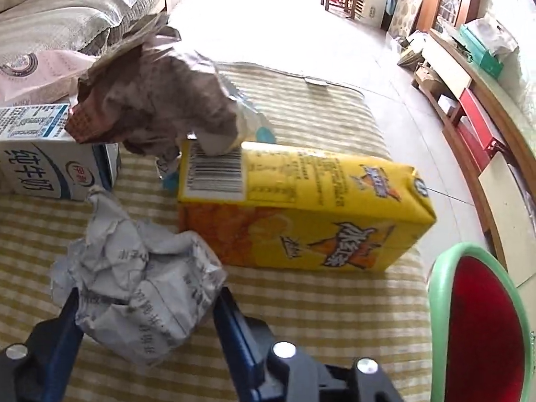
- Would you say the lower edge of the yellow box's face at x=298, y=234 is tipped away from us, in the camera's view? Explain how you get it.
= Normal (right, down, forward): (0.09, 0.77, -0.63)
Result: Yes.
